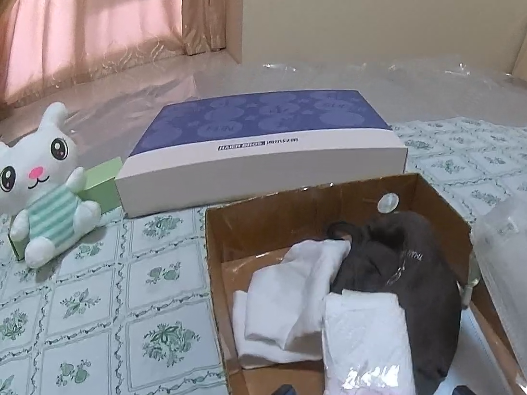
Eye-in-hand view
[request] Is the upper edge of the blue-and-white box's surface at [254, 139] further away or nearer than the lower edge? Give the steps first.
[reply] Normal (right, down, forward): x=-0.09, y=-0.84, z=-0.54
Result: further away
